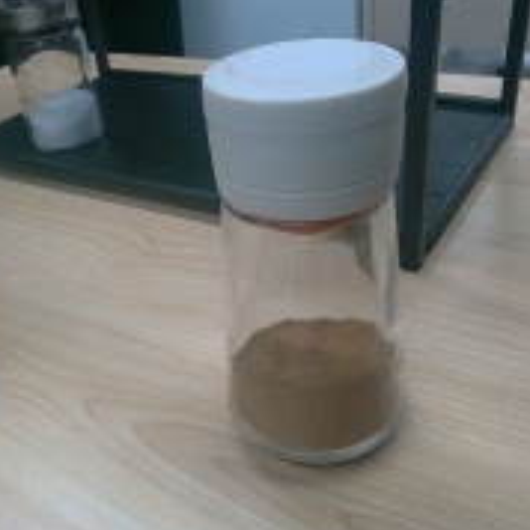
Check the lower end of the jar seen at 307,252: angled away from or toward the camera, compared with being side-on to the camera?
away
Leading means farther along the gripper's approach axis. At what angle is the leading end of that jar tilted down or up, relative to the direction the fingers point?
75 degrees down
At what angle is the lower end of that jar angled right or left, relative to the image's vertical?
1 degree right
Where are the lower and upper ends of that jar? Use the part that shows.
311,463 and 302,41
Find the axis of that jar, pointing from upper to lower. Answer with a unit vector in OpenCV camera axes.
[0.05, 0.84, 0.54]
